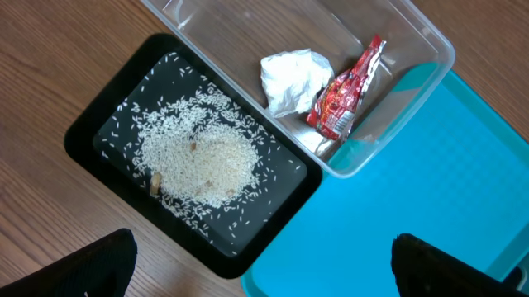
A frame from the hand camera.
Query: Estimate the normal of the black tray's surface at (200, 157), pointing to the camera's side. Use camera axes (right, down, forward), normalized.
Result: x=0.07, y=0.03, z=-1.00
